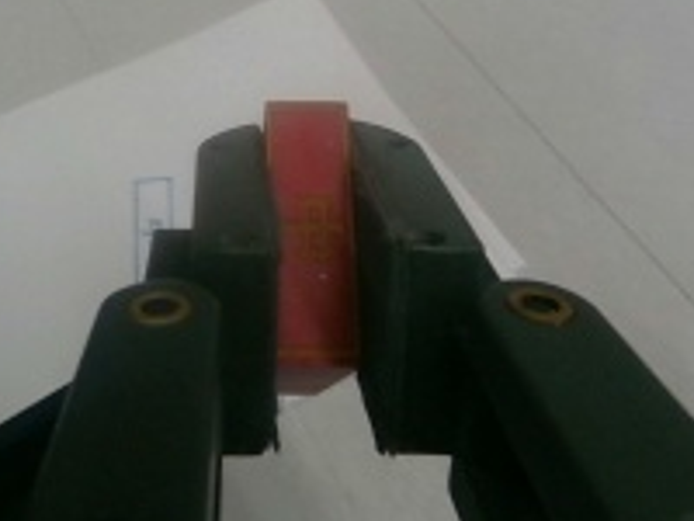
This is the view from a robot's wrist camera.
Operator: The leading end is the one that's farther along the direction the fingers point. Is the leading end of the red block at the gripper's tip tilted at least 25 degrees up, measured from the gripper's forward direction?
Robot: yes
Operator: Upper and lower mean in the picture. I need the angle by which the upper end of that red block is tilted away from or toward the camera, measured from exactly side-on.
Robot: away by 24 degrees
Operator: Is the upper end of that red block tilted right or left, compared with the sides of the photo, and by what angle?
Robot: left by 2 degrees
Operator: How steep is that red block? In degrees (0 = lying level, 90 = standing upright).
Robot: 0 degrees
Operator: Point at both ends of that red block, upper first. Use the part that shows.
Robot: (311,101) and (319,391)
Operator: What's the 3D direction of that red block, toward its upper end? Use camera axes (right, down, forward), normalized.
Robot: [-0.04, -0.93, 0.37]
